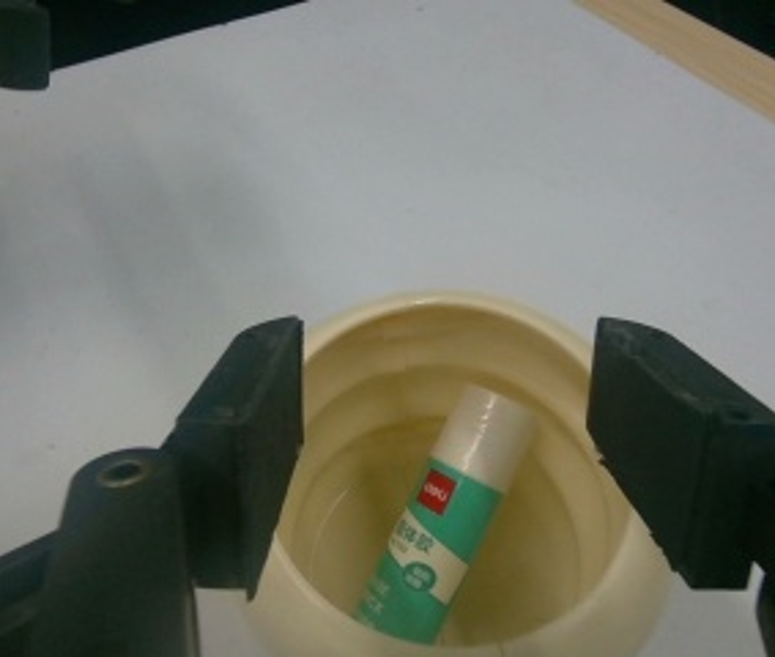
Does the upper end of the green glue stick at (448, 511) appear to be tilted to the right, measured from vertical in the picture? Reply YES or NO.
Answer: YES
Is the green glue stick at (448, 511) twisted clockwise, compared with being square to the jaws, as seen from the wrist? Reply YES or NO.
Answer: YES
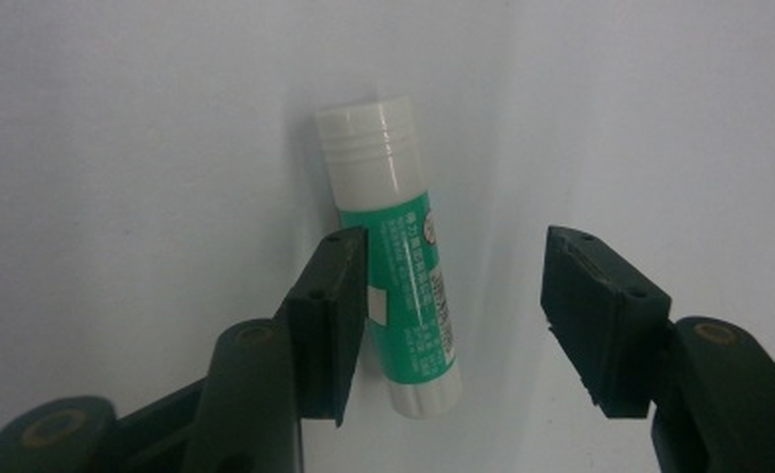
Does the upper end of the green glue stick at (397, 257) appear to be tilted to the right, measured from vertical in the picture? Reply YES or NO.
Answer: NO
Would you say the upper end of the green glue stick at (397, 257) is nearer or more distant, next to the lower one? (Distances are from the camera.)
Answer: nearer
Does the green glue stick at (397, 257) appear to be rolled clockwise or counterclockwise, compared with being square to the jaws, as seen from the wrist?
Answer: CCW
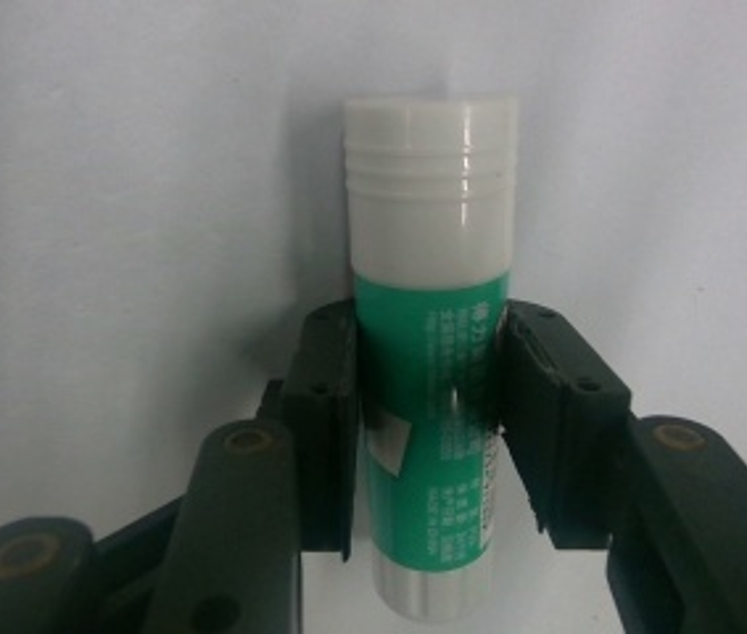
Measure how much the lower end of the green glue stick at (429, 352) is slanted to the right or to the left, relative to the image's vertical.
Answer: 1° left
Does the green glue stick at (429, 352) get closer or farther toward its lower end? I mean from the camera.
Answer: farther
